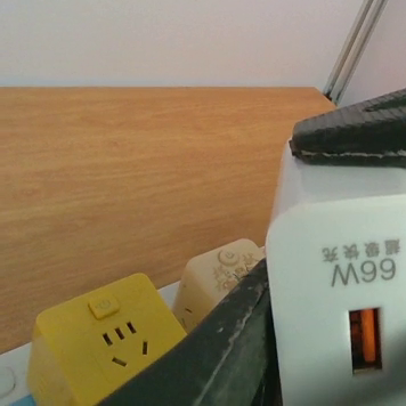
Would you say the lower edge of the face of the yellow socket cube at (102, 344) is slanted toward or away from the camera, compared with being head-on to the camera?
toward
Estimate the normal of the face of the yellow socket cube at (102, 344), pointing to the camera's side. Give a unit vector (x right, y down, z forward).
x=0.24, y=-0.69, z=-0.69
